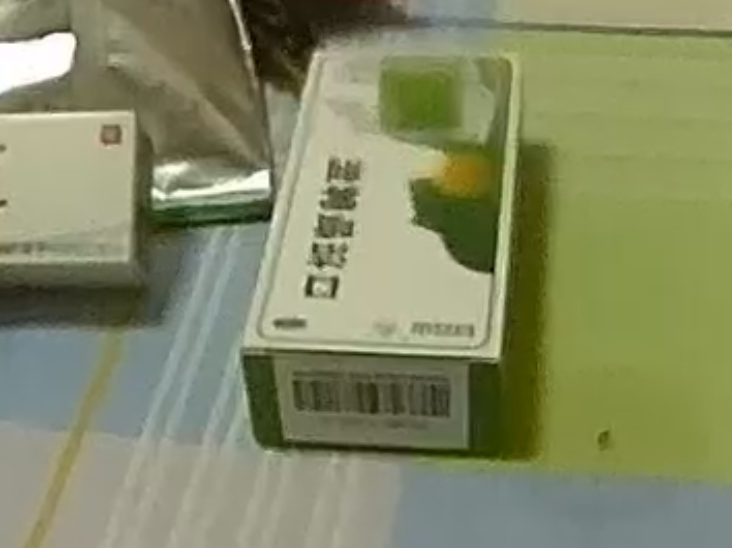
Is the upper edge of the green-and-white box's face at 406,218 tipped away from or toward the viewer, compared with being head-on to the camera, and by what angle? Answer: away by 50 degrees
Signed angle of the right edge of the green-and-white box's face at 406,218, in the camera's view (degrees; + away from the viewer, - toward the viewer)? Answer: -4
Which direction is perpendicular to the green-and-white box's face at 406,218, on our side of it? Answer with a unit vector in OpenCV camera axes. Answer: x=-0.06, y=-0.74, z=-0.67
